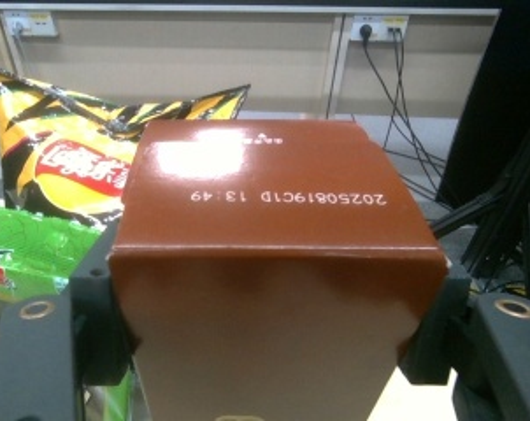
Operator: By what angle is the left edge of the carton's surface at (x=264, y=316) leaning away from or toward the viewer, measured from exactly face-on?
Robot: 7 degrees toward
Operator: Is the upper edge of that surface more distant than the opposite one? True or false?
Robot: false
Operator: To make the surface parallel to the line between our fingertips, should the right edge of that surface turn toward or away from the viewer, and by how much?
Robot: turn it 1 degree away from the viewer
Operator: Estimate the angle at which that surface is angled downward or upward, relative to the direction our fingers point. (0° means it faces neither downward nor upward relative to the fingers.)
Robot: 18 degrees down
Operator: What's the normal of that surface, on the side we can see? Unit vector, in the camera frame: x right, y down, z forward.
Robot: (0.09, 0.59, -0.80)
